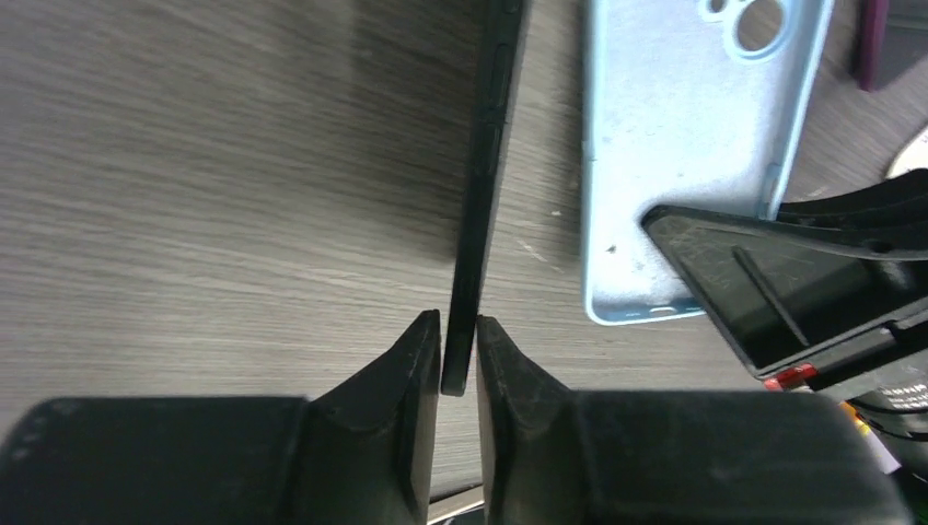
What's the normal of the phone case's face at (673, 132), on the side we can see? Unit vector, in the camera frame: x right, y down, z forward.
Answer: (0.17, 0.52, -0.84)
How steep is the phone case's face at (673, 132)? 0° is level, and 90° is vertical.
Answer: 15°
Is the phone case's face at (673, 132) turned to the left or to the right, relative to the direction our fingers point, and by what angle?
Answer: 10° right
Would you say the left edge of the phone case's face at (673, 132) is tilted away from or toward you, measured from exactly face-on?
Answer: toward
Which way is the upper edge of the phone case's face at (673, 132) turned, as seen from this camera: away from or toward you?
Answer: toward
